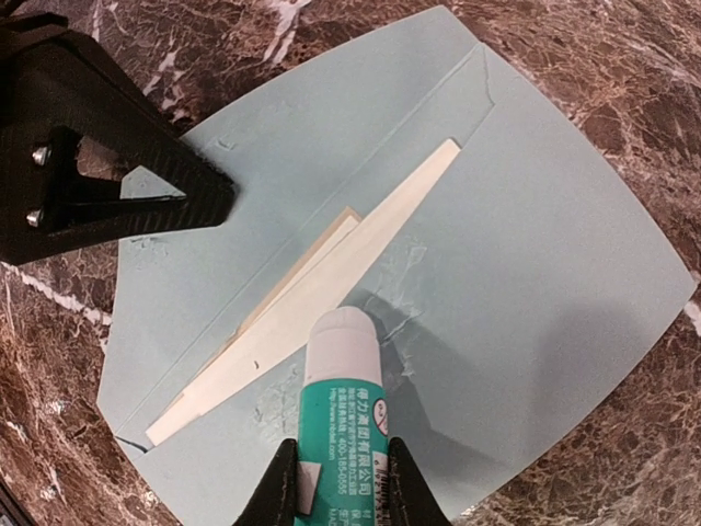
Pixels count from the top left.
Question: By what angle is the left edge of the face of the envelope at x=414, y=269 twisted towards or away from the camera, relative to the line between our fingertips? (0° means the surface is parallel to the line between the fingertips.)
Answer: away from the camera by 13 degrees

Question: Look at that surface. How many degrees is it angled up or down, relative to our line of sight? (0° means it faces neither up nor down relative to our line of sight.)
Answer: 0 degrees

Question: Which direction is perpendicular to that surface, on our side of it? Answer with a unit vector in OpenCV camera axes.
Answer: (-0.21, -0.02, -0.98)

